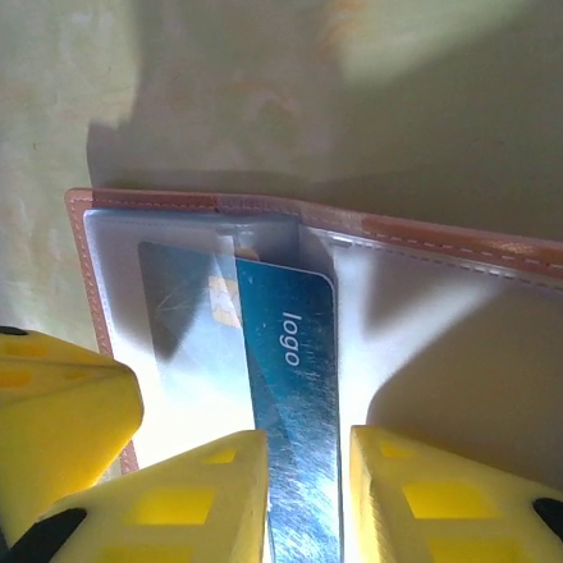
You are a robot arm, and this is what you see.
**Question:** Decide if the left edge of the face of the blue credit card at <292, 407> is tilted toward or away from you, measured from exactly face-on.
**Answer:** away

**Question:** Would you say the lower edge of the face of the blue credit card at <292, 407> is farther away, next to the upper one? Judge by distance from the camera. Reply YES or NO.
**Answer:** YES

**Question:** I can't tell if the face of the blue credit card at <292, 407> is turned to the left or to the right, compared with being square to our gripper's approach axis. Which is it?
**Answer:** left

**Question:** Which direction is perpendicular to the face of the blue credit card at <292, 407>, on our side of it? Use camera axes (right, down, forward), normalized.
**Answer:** [-0.49, 0.38, -0.79]

